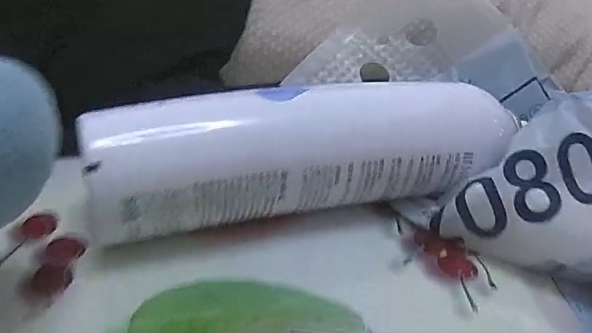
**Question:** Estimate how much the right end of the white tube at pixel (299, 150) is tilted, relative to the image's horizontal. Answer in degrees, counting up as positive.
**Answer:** 8

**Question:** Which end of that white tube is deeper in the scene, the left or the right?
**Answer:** right

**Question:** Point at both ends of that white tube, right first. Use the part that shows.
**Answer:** (517, 130) and (83, 192)

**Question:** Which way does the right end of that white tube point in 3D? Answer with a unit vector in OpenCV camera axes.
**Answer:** x=0.94, y=-0.15, z=0.30

